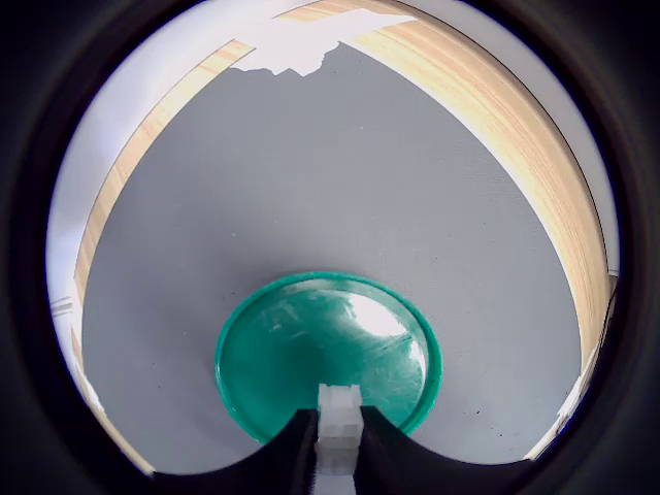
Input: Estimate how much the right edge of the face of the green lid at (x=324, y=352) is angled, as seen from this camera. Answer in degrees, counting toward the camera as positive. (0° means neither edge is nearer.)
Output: 3
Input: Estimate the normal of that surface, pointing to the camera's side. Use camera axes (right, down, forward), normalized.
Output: [-0.02, -0.04, -1.00]
